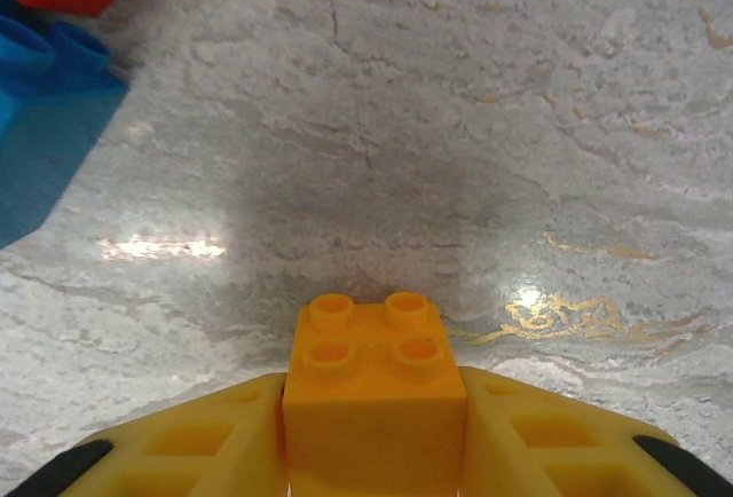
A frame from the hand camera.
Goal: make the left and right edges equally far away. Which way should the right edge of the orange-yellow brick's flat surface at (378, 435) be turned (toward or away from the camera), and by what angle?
Turn it 6° toward the camera
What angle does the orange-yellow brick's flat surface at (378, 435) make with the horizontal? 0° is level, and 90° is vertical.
1°
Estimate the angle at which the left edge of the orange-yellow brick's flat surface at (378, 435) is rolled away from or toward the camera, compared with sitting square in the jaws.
3° toward the camera
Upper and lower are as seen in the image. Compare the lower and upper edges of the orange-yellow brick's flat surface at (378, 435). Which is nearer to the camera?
The upper edge
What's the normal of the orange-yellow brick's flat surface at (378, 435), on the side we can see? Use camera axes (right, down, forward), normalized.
[0.06, 0.39, -0.92]
